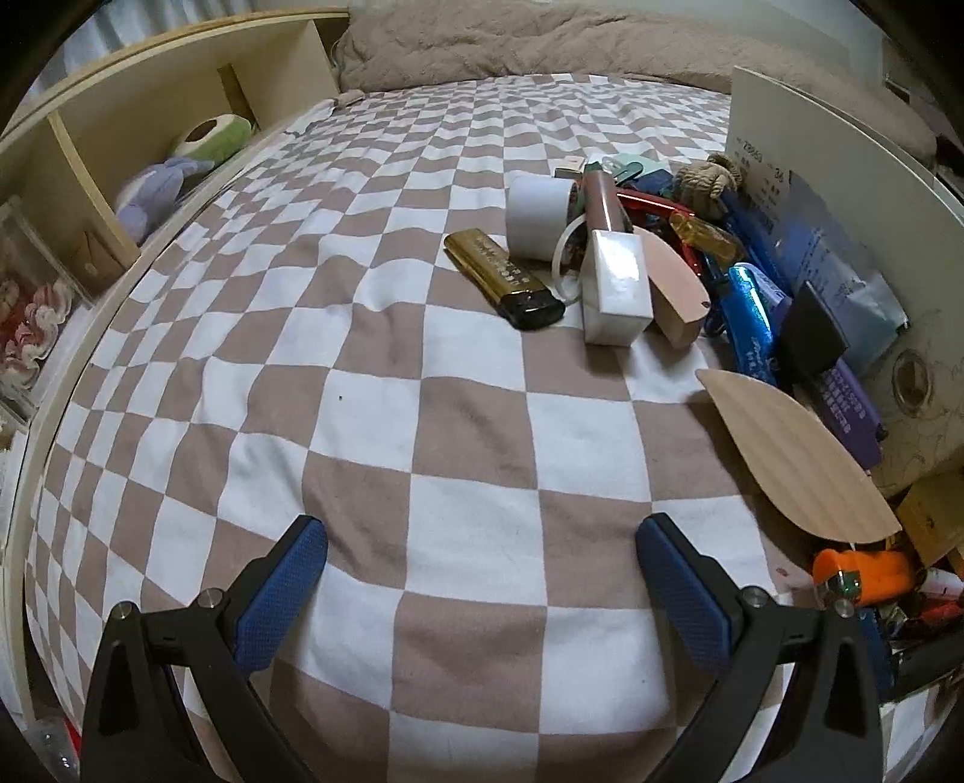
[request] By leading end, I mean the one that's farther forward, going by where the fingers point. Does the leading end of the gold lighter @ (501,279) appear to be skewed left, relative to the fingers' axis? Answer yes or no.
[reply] yes
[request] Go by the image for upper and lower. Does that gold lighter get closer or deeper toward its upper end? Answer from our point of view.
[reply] deeper
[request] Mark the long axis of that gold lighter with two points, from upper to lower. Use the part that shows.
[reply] (452,230) and (548,330)
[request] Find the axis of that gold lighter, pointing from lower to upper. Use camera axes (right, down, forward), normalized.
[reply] [-0.45, -0.71, 0.55]
